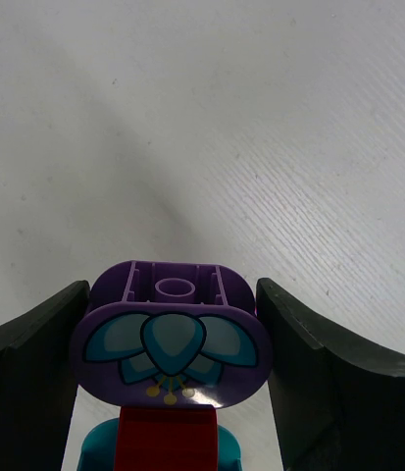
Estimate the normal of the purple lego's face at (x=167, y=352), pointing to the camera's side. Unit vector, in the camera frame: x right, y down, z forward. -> x=0.08, y=0.32, z=-0.95
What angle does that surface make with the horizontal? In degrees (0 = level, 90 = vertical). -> 13°
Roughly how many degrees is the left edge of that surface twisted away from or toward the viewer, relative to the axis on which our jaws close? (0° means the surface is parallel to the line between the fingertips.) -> 3° toward
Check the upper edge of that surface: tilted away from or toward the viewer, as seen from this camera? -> Toward
